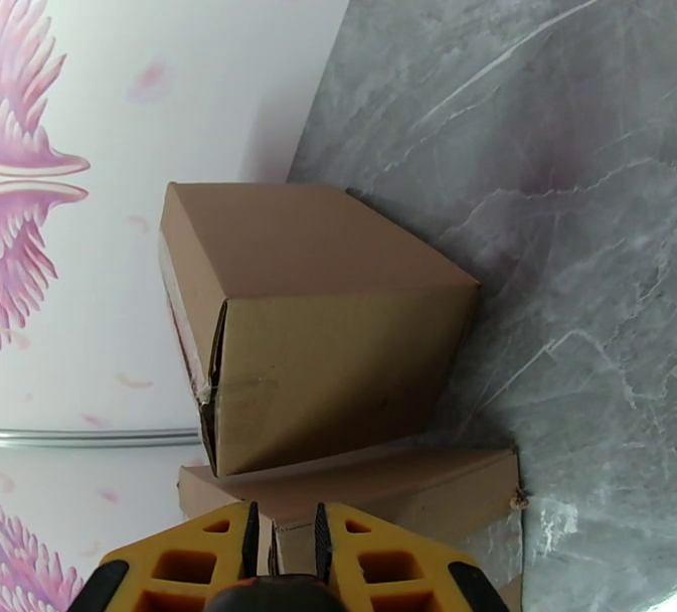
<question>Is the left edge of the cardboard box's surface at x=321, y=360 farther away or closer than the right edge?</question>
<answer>Closer.</answer>
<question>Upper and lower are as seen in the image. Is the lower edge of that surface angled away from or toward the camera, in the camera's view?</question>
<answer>Away.</answer>
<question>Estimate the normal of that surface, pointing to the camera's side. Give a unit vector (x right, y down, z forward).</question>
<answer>(0.45, 0.49, -0.75)</answer>
